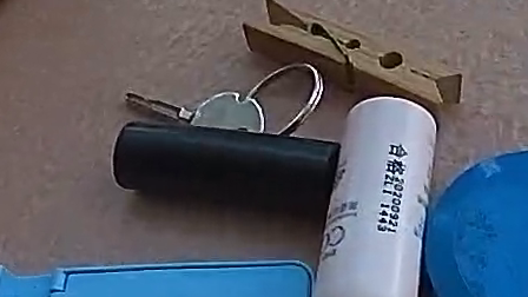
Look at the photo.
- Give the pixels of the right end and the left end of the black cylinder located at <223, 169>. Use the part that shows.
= <333, 188> and <112, 153>
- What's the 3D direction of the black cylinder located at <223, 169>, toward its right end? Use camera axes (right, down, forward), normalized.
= [0.95, 0.17, -0.28]
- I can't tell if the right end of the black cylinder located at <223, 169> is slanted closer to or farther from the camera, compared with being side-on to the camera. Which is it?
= Closer
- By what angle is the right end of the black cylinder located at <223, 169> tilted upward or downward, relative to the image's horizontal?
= Down by 9 degrees
